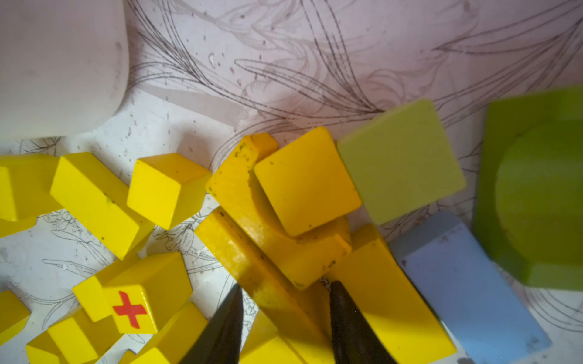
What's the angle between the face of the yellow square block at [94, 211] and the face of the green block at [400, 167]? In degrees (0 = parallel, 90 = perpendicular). 1°
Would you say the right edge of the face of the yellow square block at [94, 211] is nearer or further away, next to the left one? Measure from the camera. nearer
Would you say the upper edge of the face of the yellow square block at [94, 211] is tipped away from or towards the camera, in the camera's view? towards the camera
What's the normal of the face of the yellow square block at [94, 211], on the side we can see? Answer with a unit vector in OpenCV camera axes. [-0.18, 0.23, -0.96]
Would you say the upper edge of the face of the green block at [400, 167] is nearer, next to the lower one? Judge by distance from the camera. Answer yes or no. yes
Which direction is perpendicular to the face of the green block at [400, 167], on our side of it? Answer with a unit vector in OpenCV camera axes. [-0.19, 0.23, -0.96]
